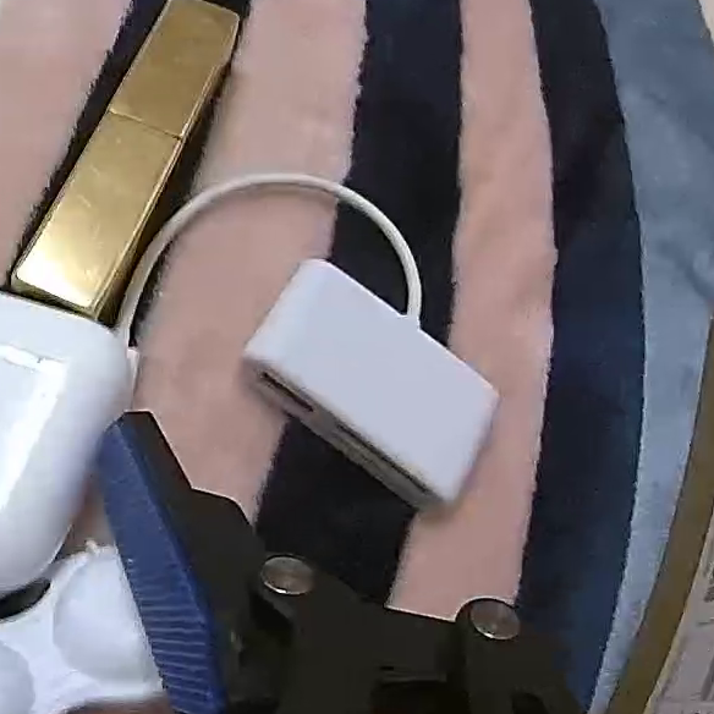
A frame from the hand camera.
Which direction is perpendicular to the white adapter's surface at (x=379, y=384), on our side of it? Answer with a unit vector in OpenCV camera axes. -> (0.36, -0.35, -0.87)
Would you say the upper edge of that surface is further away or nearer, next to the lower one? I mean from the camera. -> further away
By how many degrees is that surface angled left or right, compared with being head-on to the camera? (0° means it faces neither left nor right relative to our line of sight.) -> right by 24 degrees
